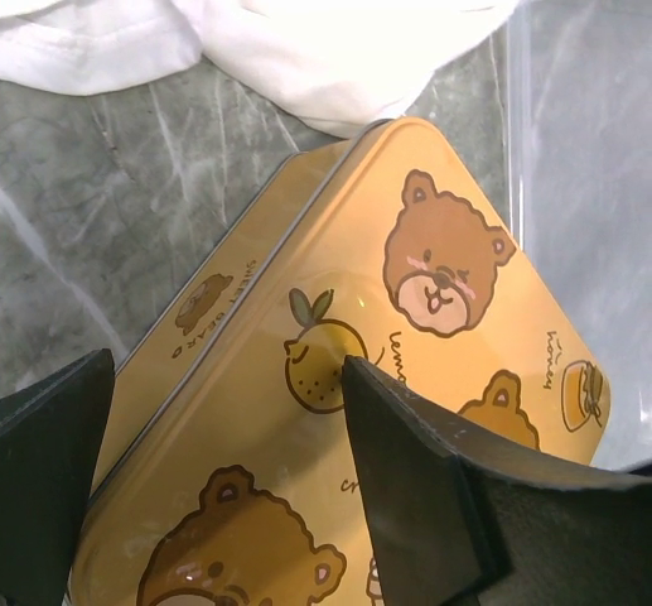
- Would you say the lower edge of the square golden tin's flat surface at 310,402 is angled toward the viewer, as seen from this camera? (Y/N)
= N
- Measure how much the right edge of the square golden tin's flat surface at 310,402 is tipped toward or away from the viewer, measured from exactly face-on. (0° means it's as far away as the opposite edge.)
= Away from the viewer by 36°.
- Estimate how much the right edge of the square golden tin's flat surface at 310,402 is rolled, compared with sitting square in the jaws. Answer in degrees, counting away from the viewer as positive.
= 28
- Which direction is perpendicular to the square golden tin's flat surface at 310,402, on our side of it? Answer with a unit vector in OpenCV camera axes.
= (0.60, 0.07, -0.80)
